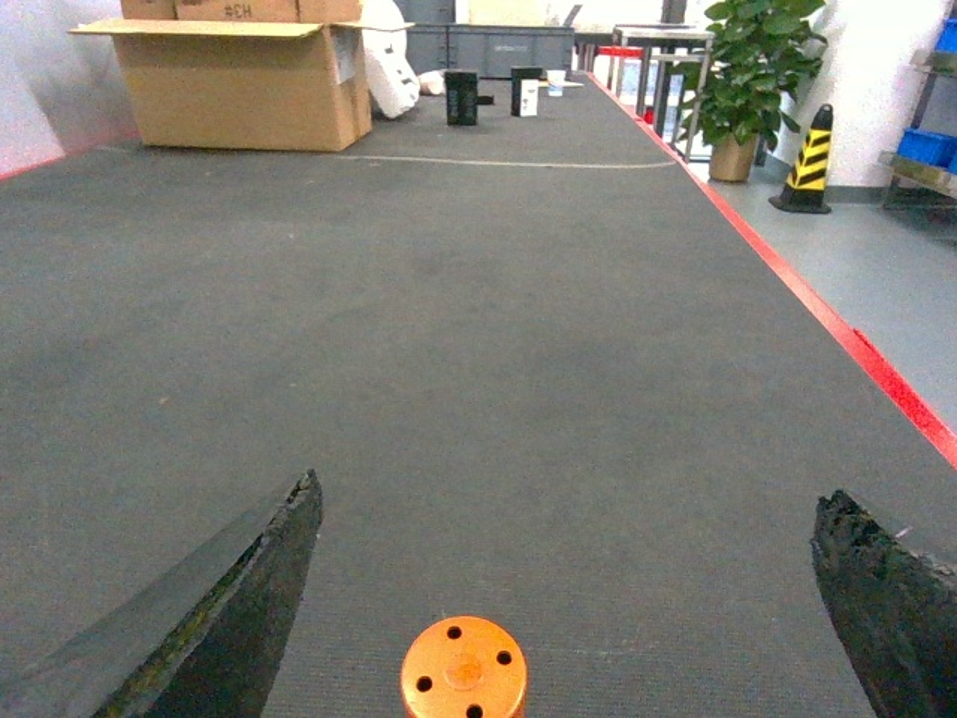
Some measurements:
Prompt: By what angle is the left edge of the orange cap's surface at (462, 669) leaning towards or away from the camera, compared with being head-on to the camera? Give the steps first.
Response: Normal (right, down, forward): x=0.01, y=-0.85, z=-0.52
Result: 0 deg.

